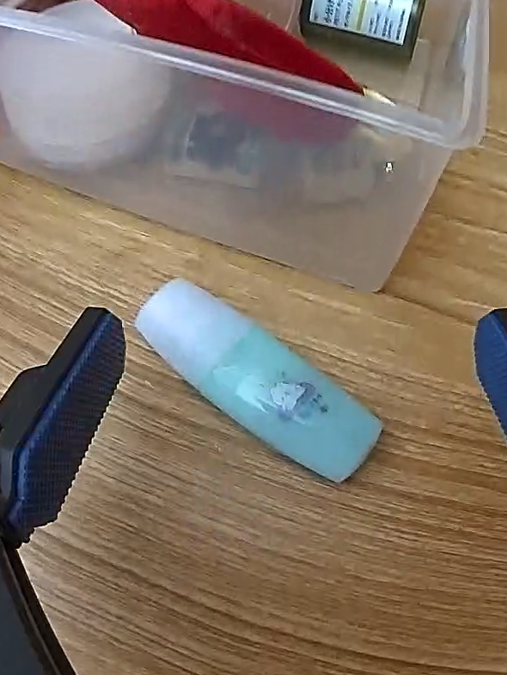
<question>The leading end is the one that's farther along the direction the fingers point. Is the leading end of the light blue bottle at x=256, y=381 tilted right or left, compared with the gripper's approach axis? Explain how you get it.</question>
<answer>Ends: left x=153, y=293; right x=362, y=461
Axis, right to left (right, down, forward): x=-0.75, y=-0.61, z=0.25
Fingers: x=0.07, y=-0.53, z=0.85
Result: Left.</answer>
